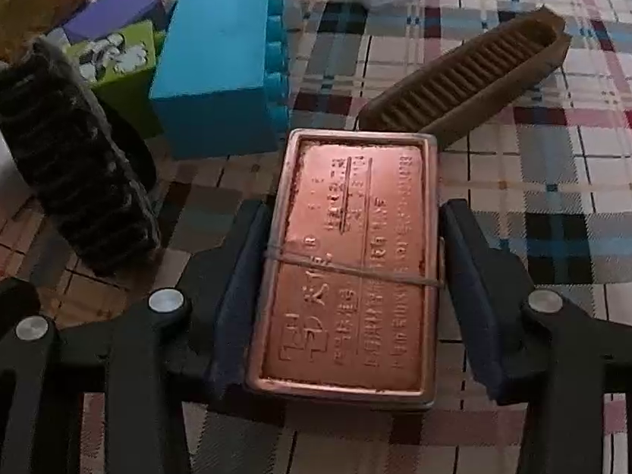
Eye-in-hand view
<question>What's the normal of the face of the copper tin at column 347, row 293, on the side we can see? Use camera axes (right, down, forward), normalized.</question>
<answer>x=-0.12, y=-0.36, z=-0.93</answer>
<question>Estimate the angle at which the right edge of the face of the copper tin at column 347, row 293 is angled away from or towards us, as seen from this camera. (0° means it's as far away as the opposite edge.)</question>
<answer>4 deg towards us</answer>
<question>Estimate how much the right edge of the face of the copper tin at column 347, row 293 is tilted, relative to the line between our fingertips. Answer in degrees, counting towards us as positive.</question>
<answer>4</answer>
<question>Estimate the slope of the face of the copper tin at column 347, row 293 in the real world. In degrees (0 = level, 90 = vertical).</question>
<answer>6 deg</answer>
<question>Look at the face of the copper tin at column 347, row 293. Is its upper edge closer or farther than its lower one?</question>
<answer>farther</answer>
